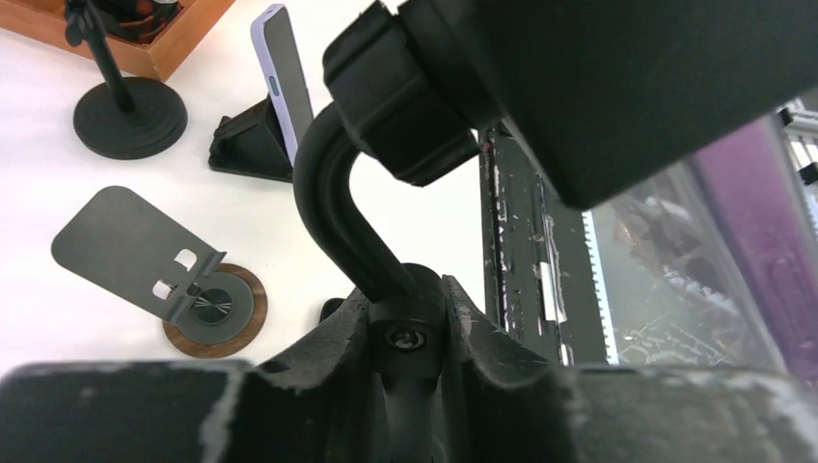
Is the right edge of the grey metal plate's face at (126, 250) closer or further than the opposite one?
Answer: Further
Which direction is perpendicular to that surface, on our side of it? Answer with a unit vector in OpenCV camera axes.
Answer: x=0.77, y=0.00, z=-0.63
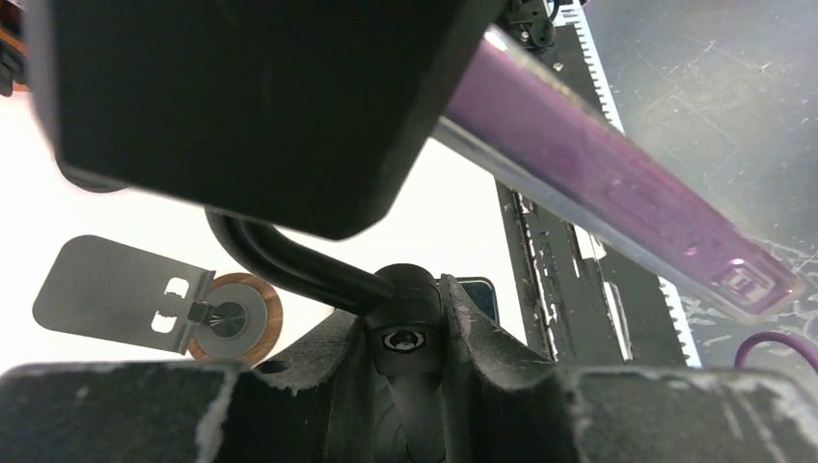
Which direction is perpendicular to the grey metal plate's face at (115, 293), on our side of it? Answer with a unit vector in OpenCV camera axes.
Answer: x=0.68, y=-0.06, z=-0.73
